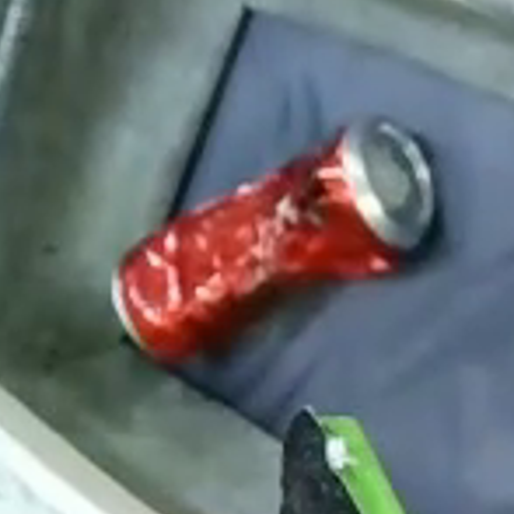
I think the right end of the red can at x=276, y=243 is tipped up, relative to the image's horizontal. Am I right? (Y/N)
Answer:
Y
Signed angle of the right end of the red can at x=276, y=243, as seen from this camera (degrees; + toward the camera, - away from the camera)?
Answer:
27
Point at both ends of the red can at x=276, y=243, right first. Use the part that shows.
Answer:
x=435, y=171 and x=116, y=313
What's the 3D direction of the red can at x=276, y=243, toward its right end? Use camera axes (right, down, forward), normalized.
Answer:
(0.82, -0.35, -0.46)
